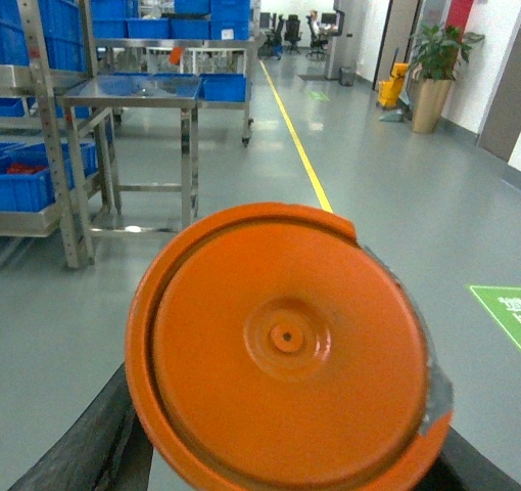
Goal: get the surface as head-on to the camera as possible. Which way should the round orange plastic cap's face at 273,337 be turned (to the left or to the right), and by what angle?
Turn it 8° left.

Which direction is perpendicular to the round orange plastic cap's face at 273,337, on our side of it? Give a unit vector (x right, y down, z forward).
x=0.12, y=-0.06, z=-0.99

